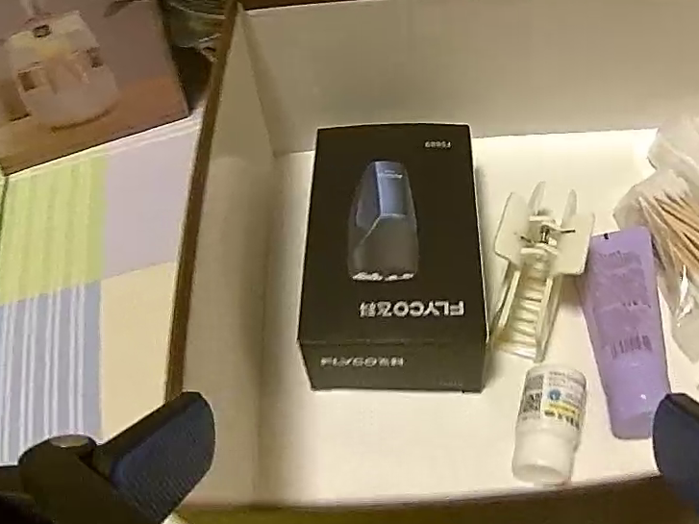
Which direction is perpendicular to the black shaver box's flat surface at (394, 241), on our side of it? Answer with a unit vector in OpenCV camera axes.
(-0.09, -0.56, -0.83)
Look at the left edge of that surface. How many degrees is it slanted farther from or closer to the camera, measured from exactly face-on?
2° farther from the camera.
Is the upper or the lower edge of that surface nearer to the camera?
The lower edge.
